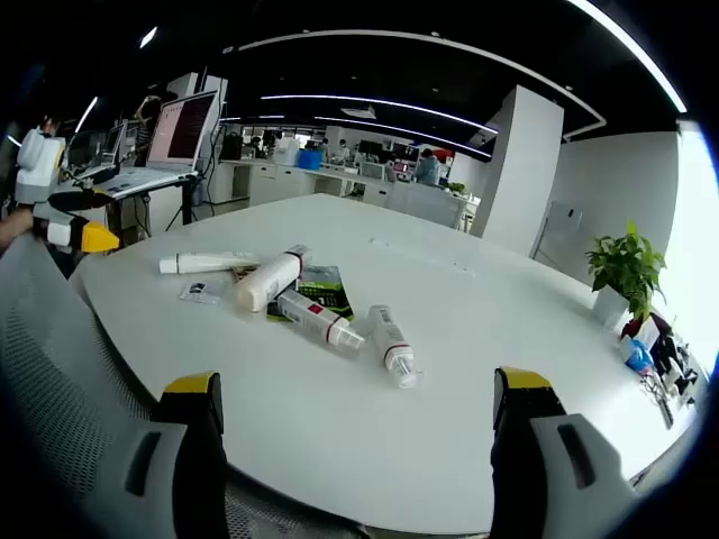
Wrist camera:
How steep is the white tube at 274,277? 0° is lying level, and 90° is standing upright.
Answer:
3 degrees
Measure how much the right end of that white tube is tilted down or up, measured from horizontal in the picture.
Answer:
Up by 40 degrees
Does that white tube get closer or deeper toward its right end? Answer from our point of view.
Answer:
Deeper
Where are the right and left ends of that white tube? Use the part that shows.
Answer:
309,249 and 241,305
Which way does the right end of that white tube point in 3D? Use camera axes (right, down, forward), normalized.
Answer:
(0.27, -0.42, 0.86)
